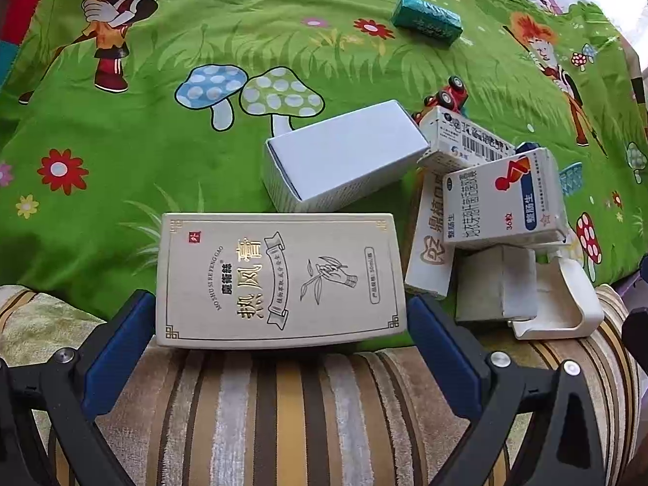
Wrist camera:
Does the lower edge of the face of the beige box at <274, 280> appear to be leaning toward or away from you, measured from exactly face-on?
toward
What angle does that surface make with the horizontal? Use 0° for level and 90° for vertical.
4 deg
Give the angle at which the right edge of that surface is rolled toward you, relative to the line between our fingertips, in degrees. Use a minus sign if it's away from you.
-7
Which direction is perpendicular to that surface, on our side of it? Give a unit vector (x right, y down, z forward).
x=0.26, y=-0.26, z=-0.93
